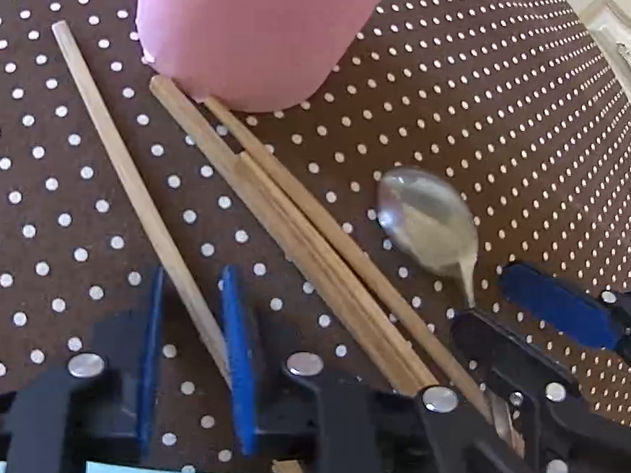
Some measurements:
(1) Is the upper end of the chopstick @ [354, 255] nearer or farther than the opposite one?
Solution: Nearer
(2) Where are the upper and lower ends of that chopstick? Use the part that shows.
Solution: [206, 98] and [490, 416]
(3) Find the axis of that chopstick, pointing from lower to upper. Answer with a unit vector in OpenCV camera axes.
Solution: x=-0.67, y=-0.72, z=-0.16
